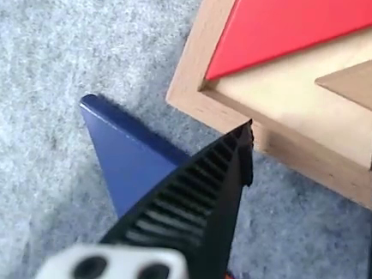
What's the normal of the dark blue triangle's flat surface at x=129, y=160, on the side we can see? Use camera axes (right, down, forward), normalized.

[-0.40, 0.38, -0.84]

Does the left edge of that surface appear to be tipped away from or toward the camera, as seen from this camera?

Away

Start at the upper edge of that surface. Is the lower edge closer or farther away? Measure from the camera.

Farther away

